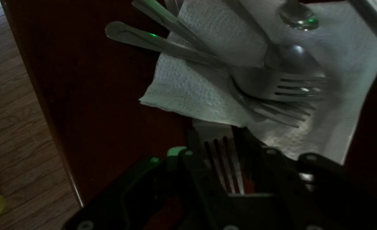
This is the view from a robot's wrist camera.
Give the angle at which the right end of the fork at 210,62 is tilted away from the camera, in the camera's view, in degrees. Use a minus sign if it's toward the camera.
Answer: -15
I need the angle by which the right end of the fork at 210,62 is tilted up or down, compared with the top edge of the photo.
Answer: 20° down
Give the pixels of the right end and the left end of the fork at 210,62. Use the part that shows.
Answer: 321,102 and 106,24
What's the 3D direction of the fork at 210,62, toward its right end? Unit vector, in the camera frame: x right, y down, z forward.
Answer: [0.89, 0.39, -0.21]
